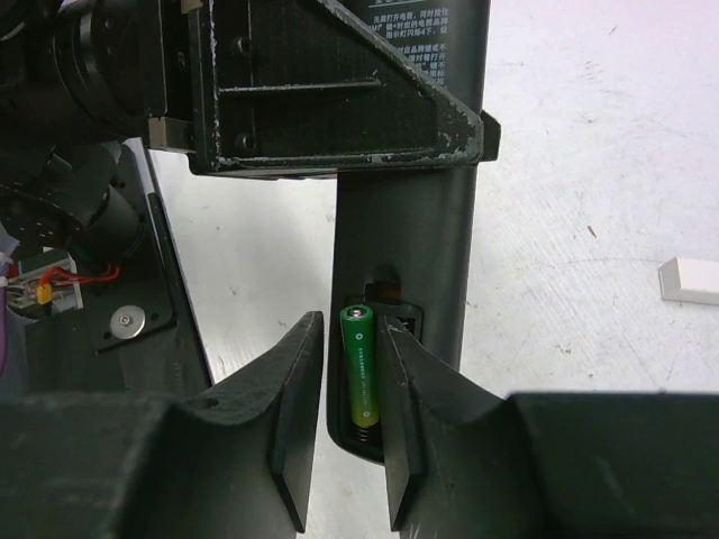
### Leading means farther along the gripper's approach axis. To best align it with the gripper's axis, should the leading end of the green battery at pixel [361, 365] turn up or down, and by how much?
turn it down by 52 degrees

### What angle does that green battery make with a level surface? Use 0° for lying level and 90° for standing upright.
35 degrees

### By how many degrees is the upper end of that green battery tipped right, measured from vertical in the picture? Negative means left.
-4

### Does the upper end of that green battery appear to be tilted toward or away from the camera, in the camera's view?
toward the camera

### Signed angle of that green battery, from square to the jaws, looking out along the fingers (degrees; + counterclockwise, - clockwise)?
6

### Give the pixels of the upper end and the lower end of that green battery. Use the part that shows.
[356, 305] and [366, 429]

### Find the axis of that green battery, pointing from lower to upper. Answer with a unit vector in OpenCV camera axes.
[-0.07, -0.98, -0.20]

